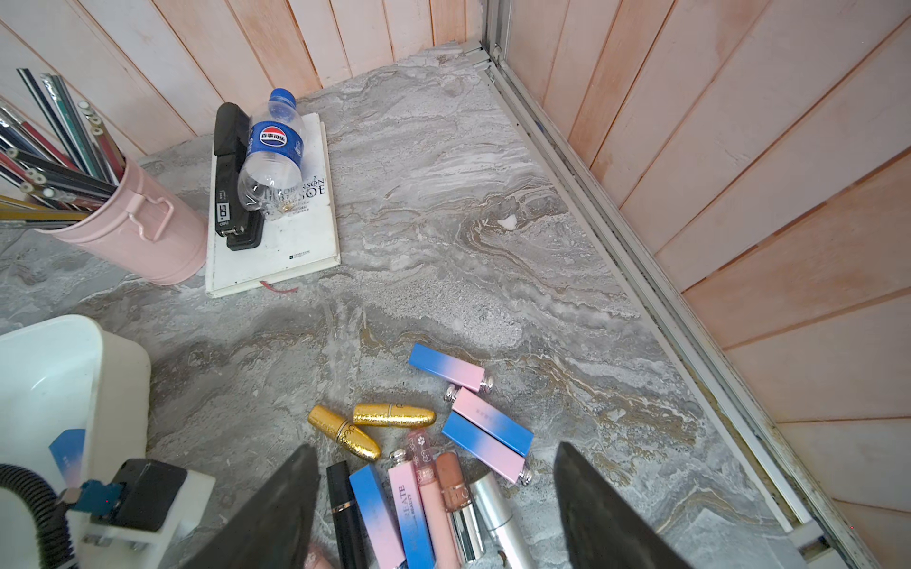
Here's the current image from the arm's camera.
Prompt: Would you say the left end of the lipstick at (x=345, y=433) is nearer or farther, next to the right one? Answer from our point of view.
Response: farther

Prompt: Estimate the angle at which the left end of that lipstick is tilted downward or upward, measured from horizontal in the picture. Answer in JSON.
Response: {"direction": "up", "degrees": 35}

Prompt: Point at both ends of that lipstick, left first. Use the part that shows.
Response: (x=311, y=410) and (x=379, y=457)

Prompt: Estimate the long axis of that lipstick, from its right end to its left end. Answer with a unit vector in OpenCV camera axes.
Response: x=-0.89, y=-0.41, z=0.20

